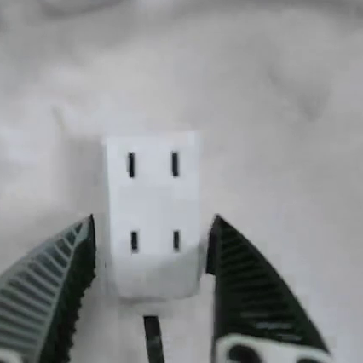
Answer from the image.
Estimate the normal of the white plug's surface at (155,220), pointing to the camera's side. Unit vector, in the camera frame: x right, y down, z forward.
[0.16, 0.21, -0.97]
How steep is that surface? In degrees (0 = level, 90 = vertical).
8 deg.
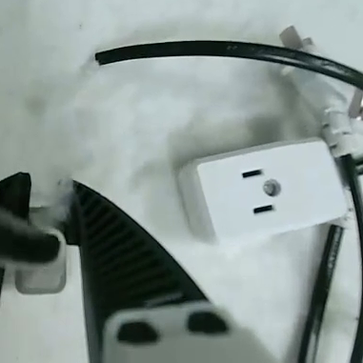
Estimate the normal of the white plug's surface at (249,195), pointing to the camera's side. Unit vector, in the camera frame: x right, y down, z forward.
[0.30, -0.11, -0.95]
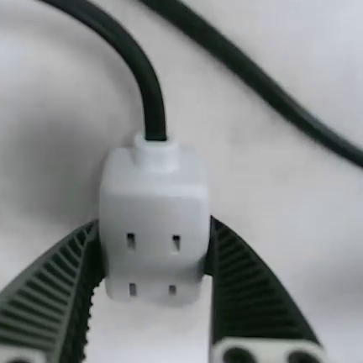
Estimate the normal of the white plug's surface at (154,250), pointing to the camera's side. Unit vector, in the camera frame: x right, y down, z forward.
[0.03, 0.52, -0.86]
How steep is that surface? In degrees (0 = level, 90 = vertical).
16 deg.
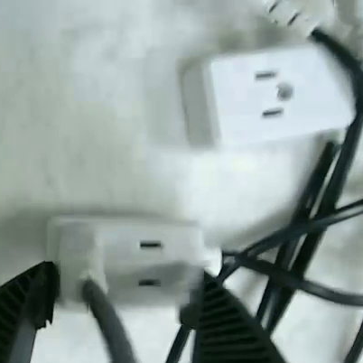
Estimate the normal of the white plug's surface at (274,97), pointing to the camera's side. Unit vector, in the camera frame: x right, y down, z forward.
[0.35, -0.04, -0.94]
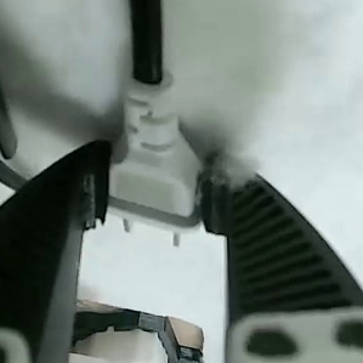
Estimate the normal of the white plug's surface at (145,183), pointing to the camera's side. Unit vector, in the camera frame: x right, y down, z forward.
[-0.16, 0.77, -0.61]
